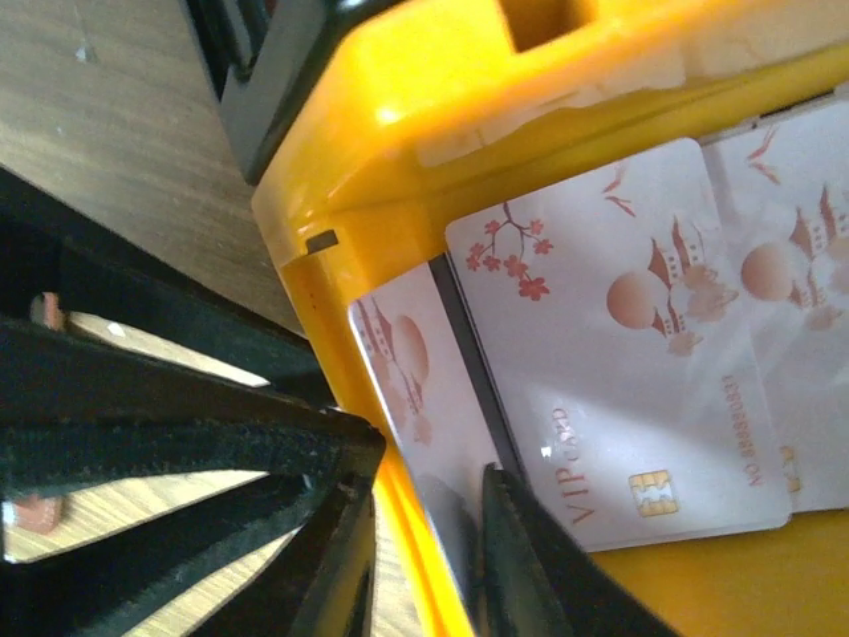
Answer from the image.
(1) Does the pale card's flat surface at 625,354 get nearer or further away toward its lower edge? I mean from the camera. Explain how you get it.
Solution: Normal (right, down, forward): (-0.12, 0.35, -0.93)
Result: Further away.
